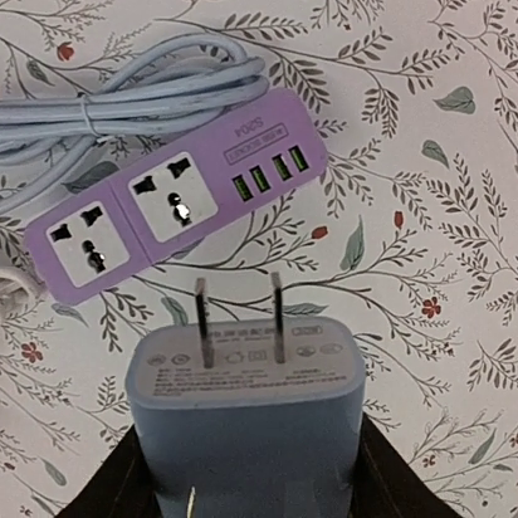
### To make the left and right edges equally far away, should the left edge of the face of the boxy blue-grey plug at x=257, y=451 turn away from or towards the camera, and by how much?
Turn it away from the camera by 2°

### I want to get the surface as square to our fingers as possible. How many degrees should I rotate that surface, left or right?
0°

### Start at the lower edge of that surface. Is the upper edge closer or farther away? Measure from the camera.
Closer

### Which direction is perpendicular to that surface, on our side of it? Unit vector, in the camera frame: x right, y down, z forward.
x=0.03, y=0.37, z=-0.93

